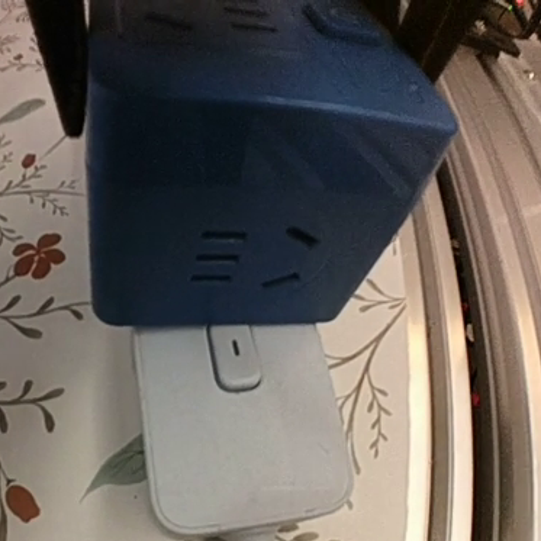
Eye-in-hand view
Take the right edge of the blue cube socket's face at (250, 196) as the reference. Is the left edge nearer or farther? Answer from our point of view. Nearer.
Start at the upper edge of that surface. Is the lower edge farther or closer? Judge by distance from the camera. Farther.
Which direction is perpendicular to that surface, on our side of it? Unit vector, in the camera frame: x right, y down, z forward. [0.18, 0.80, -0.58]
